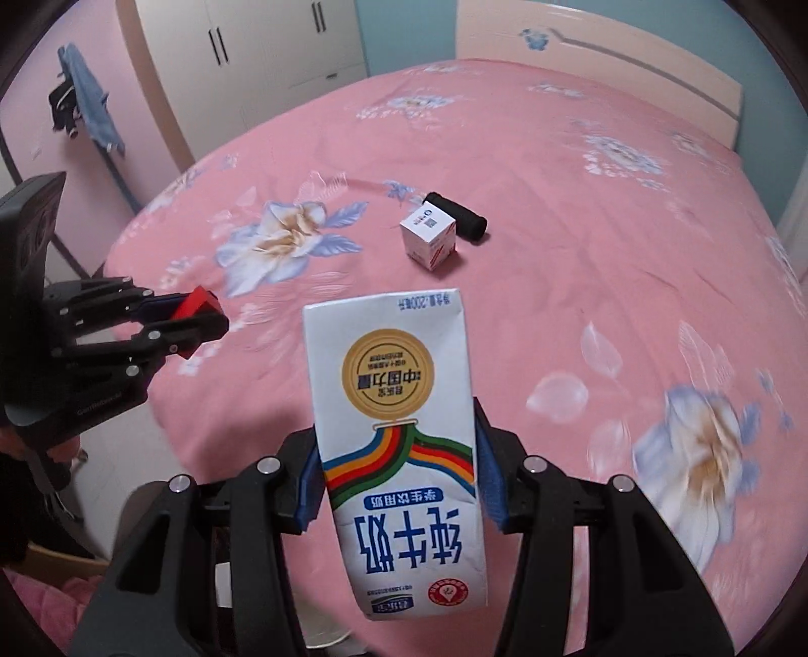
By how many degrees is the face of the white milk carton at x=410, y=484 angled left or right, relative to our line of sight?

5 deg right

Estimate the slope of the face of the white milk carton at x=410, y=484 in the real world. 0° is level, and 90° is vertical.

26 deg

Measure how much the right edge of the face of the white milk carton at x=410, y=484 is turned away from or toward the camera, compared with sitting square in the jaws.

2 deg away

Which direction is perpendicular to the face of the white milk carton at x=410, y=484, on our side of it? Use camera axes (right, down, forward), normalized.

(0.05, -0.16, -0.99)

